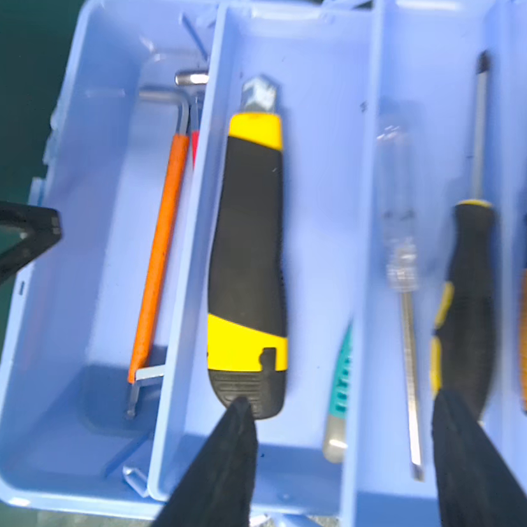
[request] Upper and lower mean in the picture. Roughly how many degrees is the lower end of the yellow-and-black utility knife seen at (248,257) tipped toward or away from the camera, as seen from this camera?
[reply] Toward by 5 deg.
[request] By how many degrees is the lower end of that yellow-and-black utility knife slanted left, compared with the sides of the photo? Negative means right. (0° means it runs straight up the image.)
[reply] 2
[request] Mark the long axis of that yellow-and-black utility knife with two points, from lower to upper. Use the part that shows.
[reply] (242,420) and (253,110)
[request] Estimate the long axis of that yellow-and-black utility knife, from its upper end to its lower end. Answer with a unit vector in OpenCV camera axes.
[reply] x=-0.02, y=1.00, z=-0.07
